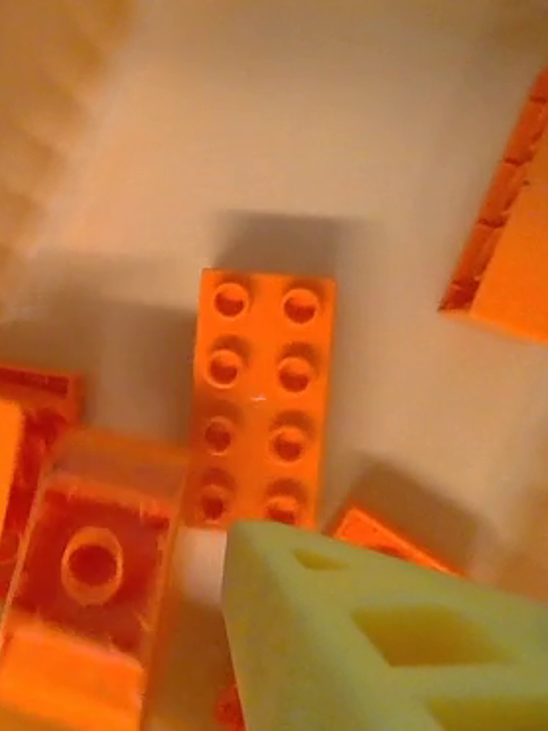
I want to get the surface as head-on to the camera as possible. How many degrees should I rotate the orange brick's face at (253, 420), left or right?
0°.

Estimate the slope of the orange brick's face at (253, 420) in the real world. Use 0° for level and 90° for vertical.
5°.

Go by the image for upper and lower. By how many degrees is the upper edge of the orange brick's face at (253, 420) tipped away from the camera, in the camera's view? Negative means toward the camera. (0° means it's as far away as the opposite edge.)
-8

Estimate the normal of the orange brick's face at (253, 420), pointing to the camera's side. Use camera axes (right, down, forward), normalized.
(0.03, 0.07, -1.00)

